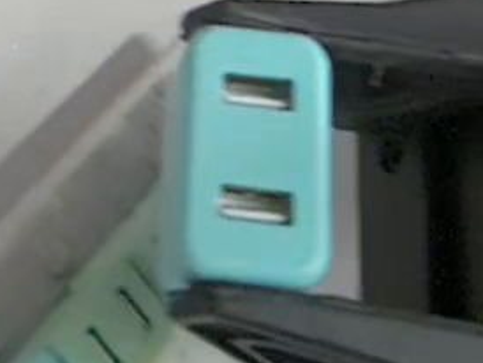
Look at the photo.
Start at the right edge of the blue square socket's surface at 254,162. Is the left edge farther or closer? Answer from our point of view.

Closer.

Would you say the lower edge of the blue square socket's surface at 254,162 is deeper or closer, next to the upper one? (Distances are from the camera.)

Closer.

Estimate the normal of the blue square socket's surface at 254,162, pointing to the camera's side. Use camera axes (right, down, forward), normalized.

(0.15, -0.19, -0.97)

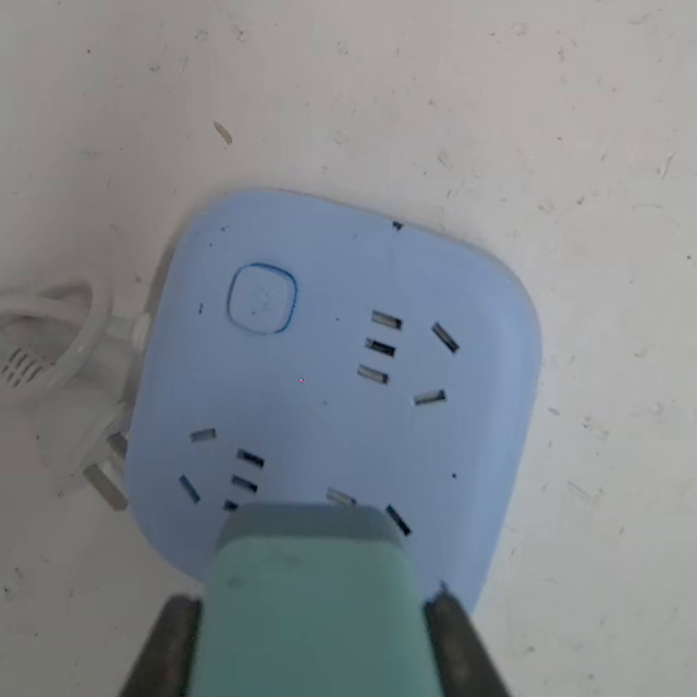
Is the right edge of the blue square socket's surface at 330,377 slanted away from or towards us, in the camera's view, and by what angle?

Towards by 18 deg.

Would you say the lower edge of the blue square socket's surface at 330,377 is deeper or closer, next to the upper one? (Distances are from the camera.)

Deeper.

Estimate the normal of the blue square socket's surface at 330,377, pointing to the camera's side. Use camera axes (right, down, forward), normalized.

(-0.28, 0.12, -0.95)

